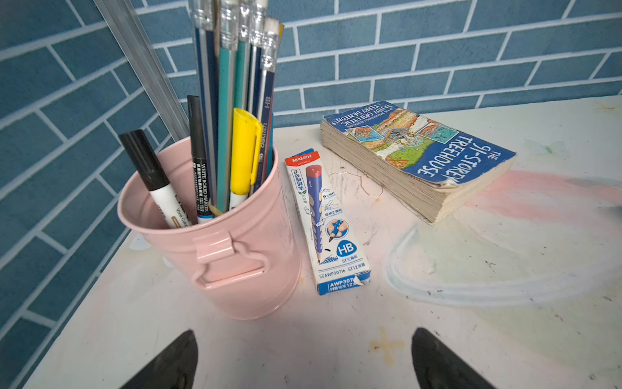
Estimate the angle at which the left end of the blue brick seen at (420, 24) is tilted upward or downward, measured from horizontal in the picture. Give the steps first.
Ends: left (380, 28); right (465, 20)
Result: down by 5°

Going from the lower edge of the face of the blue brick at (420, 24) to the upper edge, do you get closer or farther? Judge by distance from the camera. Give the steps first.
Normal (right, down, forward): x=-0.07, y=0.67, z=-0.74
Result: closer

